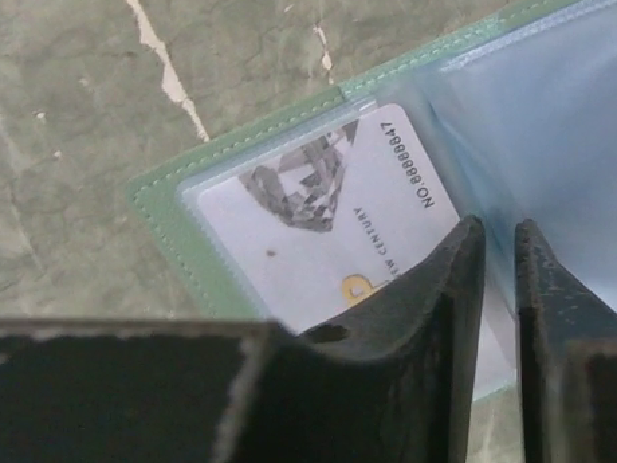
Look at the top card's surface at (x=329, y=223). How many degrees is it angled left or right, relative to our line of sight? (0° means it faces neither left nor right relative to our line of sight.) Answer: left by 17°
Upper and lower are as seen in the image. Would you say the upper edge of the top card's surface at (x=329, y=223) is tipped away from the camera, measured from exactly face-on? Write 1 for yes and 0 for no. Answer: 0
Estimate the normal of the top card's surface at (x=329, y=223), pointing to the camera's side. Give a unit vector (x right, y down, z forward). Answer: x=-0.31, y=0.31, z=-0.90
